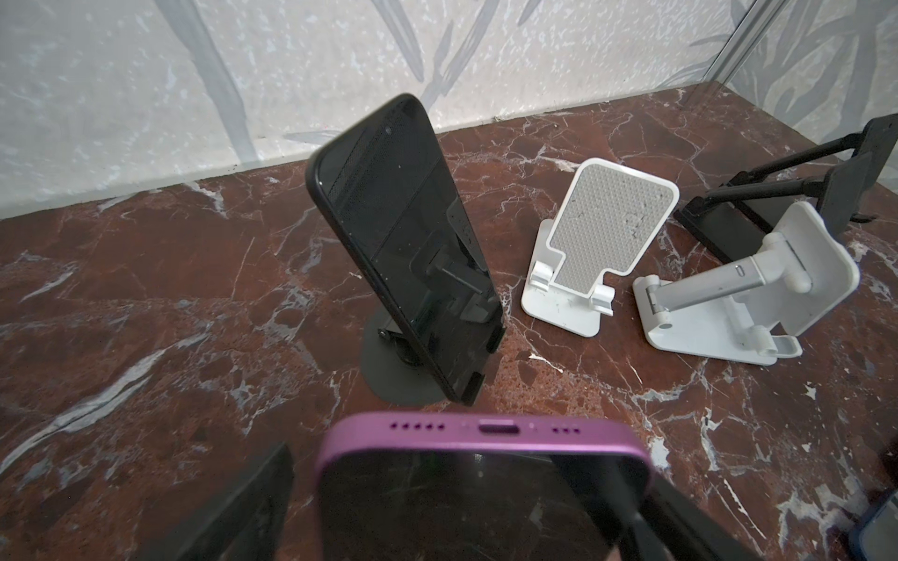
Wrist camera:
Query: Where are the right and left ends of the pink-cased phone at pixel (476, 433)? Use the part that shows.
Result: (646, 438) and (321, 429)
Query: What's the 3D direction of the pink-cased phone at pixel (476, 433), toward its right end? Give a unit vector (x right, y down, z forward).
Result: x=0.99, y=0.07, z=0.09
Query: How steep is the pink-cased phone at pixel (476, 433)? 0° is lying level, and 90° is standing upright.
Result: 0 deg
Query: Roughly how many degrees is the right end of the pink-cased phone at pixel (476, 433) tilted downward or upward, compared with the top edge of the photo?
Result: 2 deg downward
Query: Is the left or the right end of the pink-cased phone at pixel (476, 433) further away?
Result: the right end
